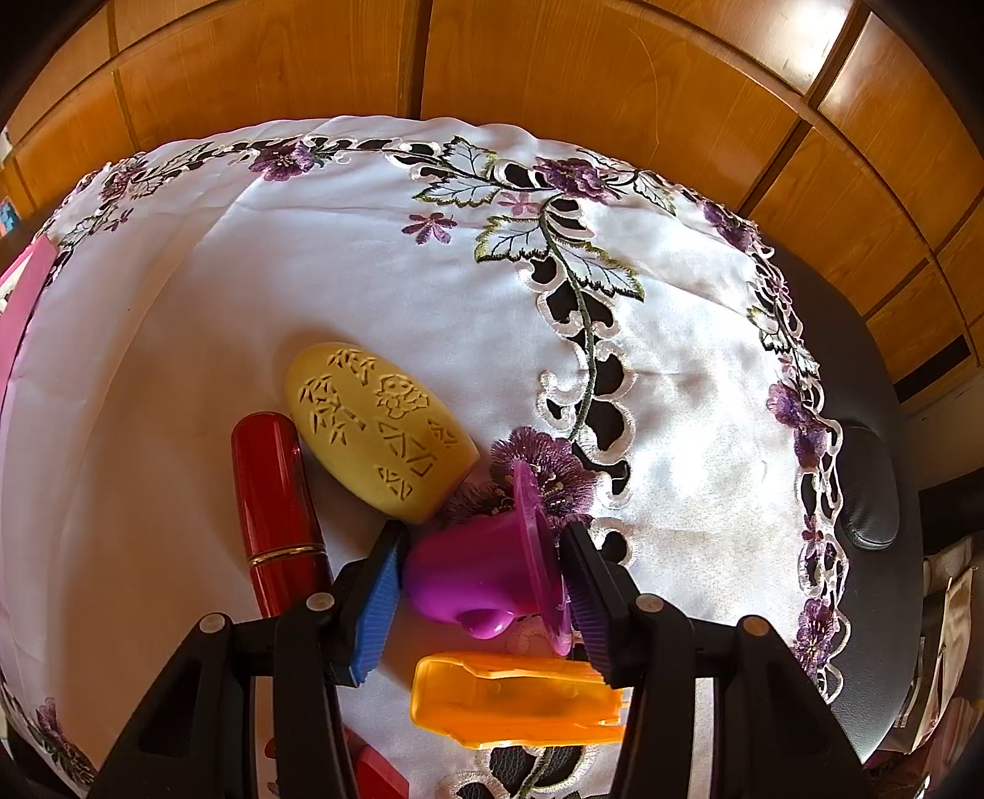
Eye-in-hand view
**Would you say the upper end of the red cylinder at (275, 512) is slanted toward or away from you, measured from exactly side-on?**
Away

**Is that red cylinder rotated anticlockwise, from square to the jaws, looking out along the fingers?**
Yes

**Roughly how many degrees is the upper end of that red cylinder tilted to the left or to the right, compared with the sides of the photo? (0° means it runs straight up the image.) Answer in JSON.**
{"direction": "left", "degrees": 12}

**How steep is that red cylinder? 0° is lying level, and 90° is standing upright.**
2°

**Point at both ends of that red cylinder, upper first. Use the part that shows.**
(260, 412) and (301, 610)

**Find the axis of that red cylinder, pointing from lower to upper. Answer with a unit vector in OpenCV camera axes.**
[-0.36, -0.85, 0.38]

